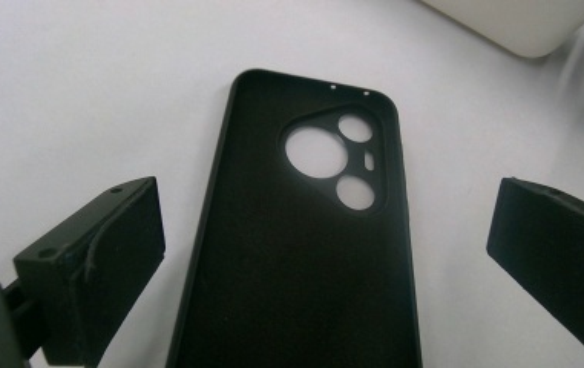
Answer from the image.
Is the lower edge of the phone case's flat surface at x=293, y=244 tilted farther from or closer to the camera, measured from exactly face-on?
closer
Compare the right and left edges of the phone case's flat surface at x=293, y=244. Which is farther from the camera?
right
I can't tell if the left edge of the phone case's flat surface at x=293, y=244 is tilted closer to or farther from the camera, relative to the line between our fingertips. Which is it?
closer
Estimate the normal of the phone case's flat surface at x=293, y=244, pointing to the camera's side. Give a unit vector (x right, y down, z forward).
x=0.17, y=-0.49, z=-0.85
